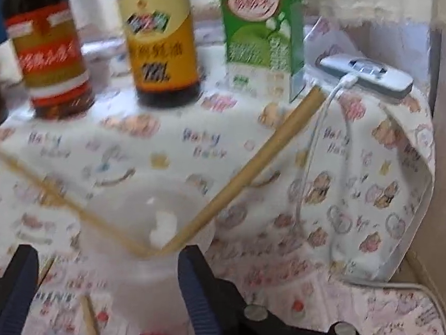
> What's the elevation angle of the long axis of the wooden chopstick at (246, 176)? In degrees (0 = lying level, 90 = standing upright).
51 deg.
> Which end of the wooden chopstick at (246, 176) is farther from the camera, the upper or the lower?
The lower end.
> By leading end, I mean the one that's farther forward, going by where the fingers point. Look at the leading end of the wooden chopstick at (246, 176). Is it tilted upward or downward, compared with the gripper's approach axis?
Downward.
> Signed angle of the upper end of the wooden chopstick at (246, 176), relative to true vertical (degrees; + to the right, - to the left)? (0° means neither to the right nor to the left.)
39
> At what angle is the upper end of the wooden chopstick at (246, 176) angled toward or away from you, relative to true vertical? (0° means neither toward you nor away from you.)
2 deg away from me.
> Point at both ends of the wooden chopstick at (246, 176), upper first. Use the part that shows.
(322, 90) and (162, 255)
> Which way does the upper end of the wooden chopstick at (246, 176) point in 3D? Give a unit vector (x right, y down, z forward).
[0.62, -0.66, -0.42]
